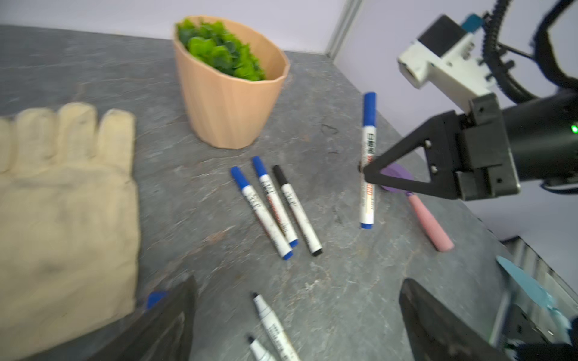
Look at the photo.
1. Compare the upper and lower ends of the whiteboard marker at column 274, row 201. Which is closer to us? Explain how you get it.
Ends: lower column 295, row 246; upper column 254, row 156
Axis, upper to lower (right, down, forward): [0.43, 0.80, -0.42]
Result: lower
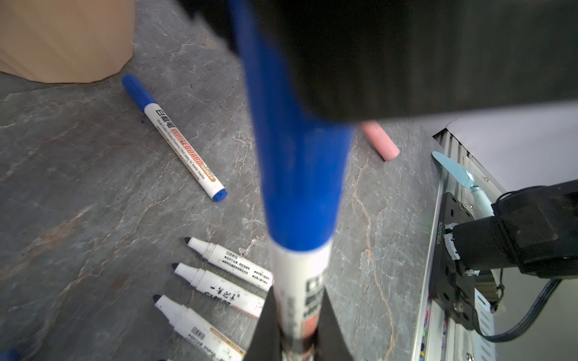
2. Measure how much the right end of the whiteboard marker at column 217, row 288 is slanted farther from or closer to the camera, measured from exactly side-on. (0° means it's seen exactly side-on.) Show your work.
Ends: right column 261, row 311; left column 172, row 264
Axis, left to right (right, down, forward): [0.85, 0.51, 0.12]
Result: farther by 4 deg
